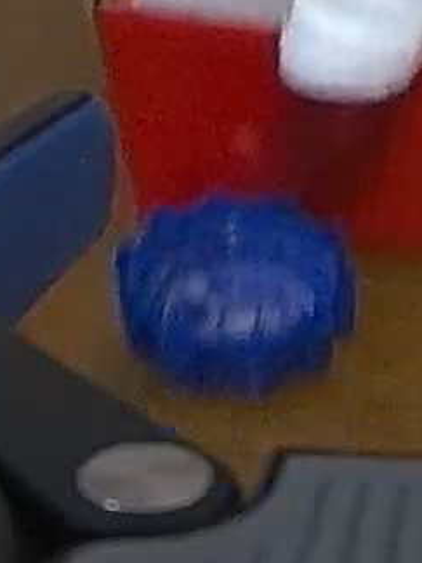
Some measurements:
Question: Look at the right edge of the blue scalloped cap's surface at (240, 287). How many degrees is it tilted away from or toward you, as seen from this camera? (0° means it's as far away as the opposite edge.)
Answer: toward me by 5°

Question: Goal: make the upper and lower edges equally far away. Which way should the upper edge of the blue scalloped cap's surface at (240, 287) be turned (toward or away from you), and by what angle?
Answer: turn it toward me by 43°

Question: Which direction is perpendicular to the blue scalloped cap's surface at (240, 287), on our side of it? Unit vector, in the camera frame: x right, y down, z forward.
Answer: (-0.08, -0.69, -0.72)

